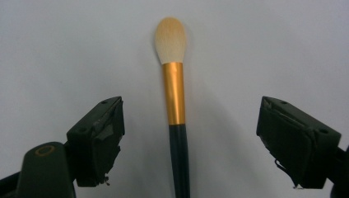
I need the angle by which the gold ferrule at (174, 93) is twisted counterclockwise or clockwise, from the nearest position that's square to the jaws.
6 degrees counterclockwise.
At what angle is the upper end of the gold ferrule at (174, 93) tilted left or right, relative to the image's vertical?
5 degrees left.
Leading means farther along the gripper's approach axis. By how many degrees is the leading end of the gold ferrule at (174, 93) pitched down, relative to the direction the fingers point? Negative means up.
-67
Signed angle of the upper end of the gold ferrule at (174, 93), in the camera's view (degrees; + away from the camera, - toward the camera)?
7
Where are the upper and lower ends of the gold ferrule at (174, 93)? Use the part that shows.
(171, 62) and (177, 124)
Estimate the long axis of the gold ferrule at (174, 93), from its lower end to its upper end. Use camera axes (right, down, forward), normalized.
x=-0.09, y=-0.99, z=0.09
